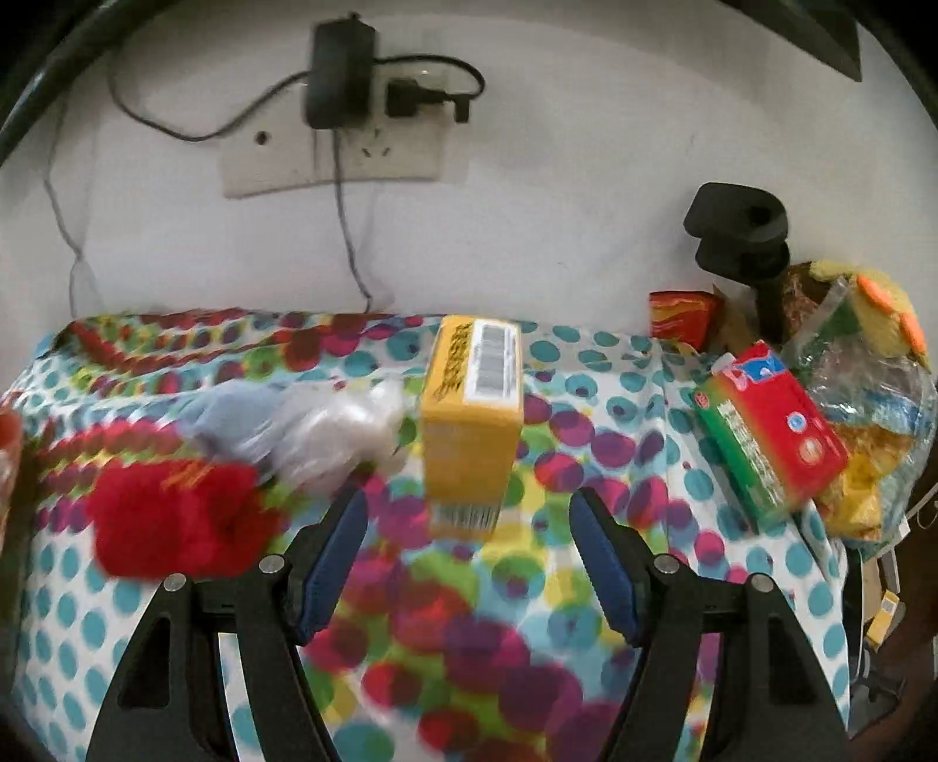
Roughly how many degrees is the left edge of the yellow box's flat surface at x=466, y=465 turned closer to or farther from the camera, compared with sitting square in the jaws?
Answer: 2 degrees farther
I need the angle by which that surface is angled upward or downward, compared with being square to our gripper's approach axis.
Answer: 28 degrees down
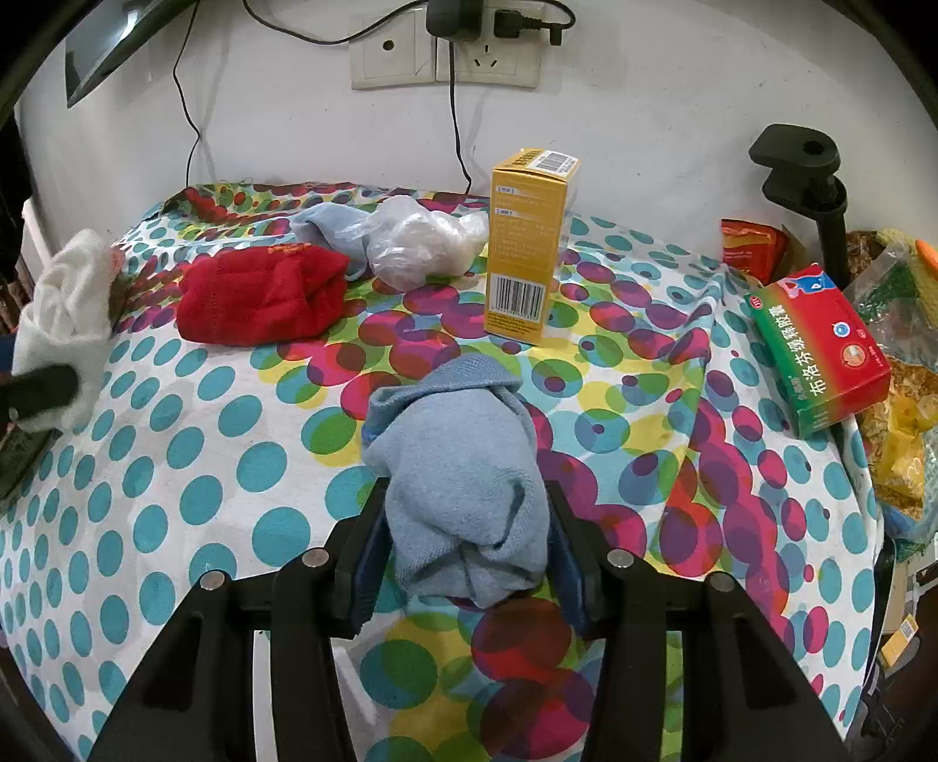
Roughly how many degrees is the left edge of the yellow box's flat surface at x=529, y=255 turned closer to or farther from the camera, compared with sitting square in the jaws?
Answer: 18 degrees farther
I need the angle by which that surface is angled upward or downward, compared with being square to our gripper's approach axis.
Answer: 36 degrees down
